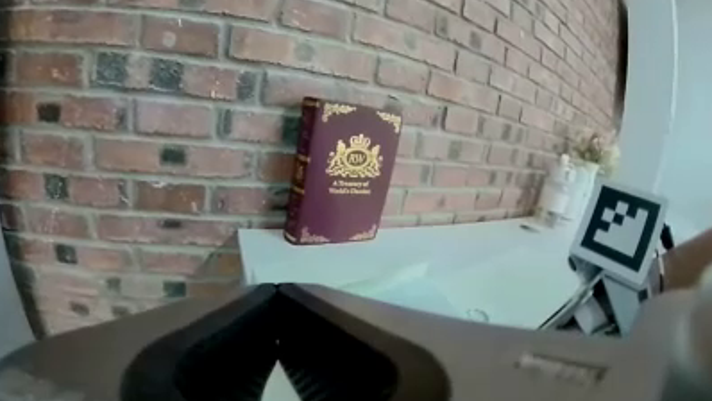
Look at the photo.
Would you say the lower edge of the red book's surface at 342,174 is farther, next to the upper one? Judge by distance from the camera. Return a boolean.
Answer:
True
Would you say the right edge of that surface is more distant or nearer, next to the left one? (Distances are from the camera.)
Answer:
More distant
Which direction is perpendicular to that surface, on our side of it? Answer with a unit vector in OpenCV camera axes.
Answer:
x=0.54, y=0.37, z=-0.76
